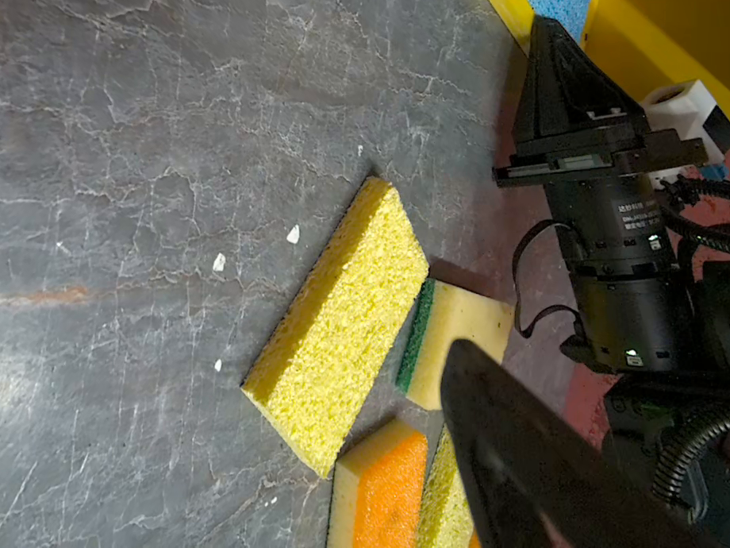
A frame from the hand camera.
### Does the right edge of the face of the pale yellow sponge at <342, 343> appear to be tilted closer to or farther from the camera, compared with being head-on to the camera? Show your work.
Normal (right, down, forward): x=0.83, y=0.32, z=-0.47
Result: farther

